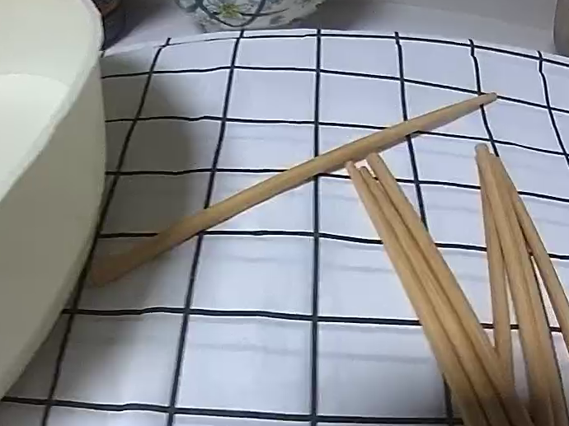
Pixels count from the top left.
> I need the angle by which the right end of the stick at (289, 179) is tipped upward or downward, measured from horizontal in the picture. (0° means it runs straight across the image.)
25° upward
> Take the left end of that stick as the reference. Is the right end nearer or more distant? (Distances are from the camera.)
more distant
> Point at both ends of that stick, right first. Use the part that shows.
(496, 96) and (89, 282)
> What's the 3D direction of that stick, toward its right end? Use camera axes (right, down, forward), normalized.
(0.83, -0.41, 0.37)
